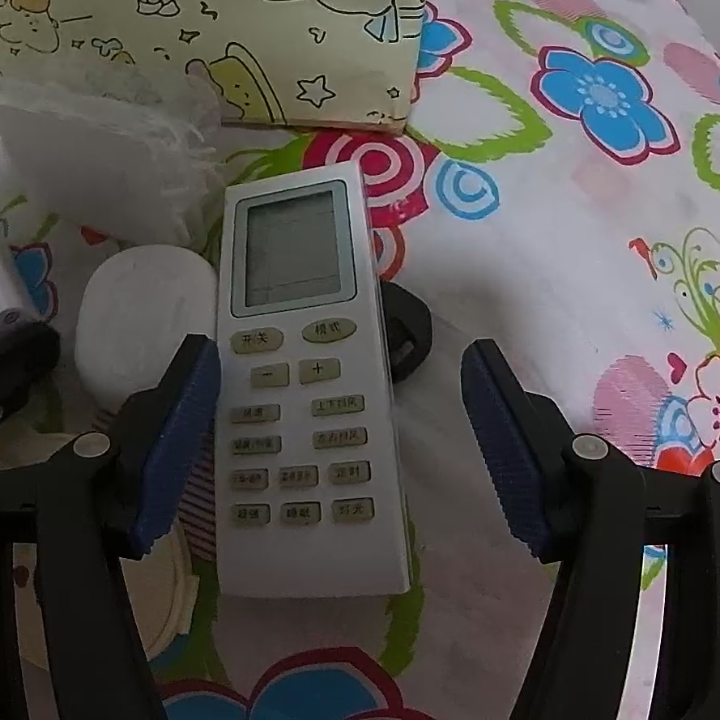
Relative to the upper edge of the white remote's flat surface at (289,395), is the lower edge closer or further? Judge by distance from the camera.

Closer

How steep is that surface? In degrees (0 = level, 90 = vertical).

21°

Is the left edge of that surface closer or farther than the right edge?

Farther

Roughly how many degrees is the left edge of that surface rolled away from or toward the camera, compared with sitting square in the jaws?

21° away

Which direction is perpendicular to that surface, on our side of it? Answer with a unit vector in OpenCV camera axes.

(-0.32, -0.32, -0.89)

